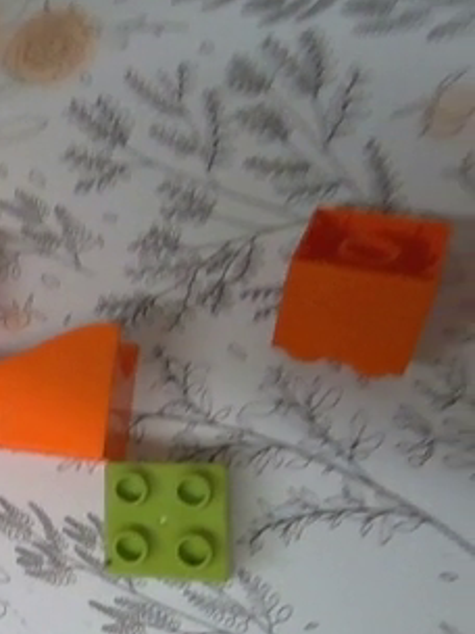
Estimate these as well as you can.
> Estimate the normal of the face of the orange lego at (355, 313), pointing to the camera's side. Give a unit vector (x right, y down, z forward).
(-0.25, 0.49, -0.84)
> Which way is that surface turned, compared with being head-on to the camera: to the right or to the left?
To the left.
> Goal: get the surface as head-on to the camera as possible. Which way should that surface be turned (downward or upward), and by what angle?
Turn it 29 deg upward.
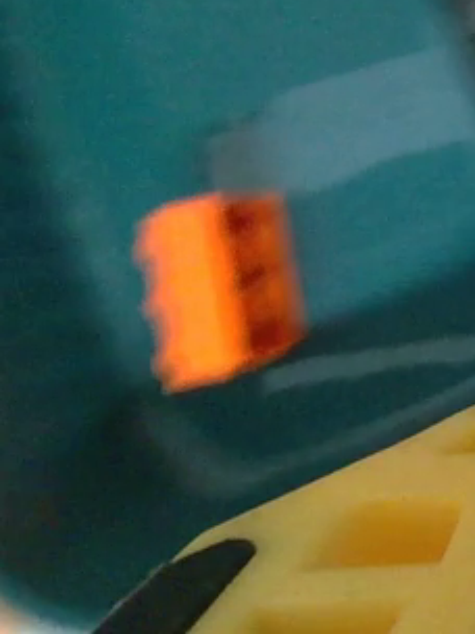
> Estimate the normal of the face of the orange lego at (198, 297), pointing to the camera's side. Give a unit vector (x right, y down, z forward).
(-0.53, 0.14, -0.84)
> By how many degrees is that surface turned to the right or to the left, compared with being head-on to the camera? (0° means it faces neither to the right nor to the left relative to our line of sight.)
34 deg to the left.
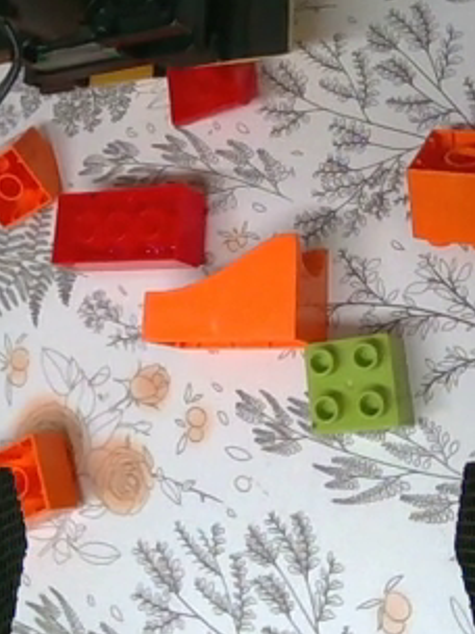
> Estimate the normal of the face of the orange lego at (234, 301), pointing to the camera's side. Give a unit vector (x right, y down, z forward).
(-0.45, -0.12, -0.88)
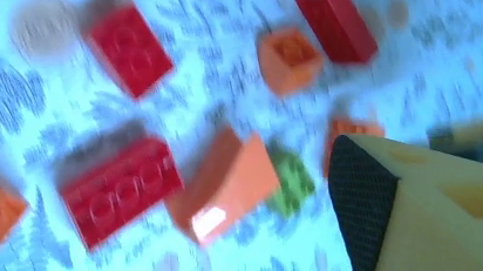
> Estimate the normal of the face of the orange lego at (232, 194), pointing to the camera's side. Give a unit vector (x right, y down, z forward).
(0.57, 0.15, -0.81)
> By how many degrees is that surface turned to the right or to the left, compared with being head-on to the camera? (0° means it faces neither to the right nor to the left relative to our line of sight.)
34 deg to the right.
